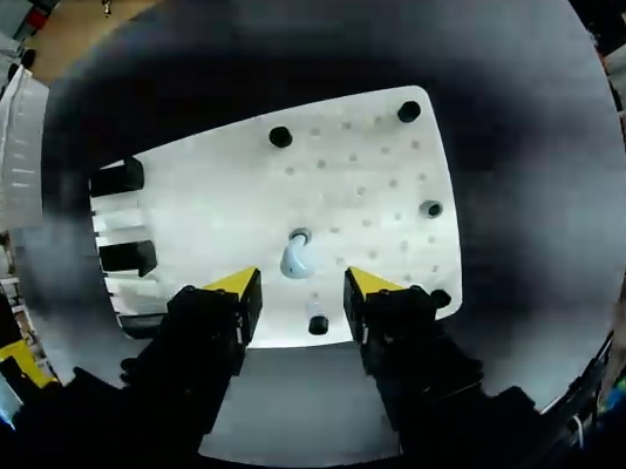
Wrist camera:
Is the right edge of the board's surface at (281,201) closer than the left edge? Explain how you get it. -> Normal (right, down, forward): [-0.08, 0.15, -0.98]
Result: yes
